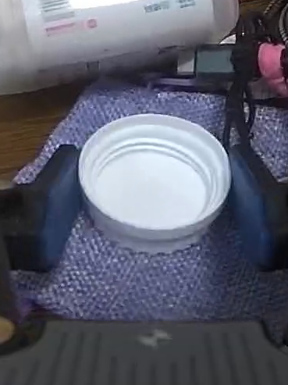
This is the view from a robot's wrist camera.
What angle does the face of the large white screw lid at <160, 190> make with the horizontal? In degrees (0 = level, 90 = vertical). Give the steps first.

Normal (right, down, forward): x=-0.02, y=-0.34, z=-0.94
Up: x=-0.11, y=-0.64, z=-0.76
Result: 21°

